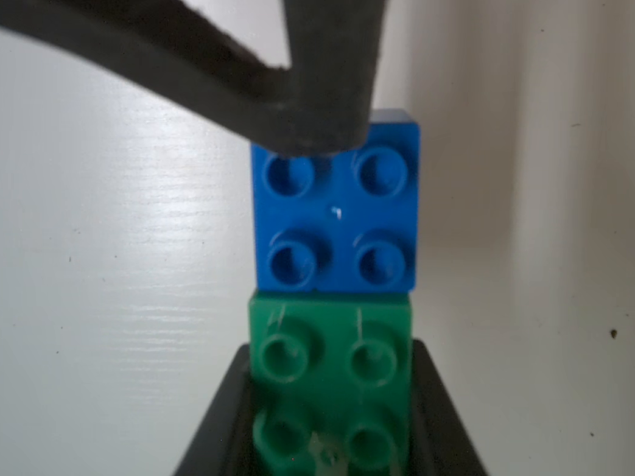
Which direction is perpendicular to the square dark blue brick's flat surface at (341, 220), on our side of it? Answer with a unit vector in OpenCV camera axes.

(-0.04, 0.31, -0.95)

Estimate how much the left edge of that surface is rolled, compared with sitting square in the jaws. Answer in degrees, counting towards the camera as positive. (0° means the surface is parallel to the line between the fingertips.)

-2

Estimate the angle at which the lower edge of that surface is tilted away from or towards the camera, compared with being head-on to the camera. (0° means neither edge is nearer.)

away by 16 degrees

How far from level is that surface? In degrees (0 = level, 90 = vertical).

6 degrees

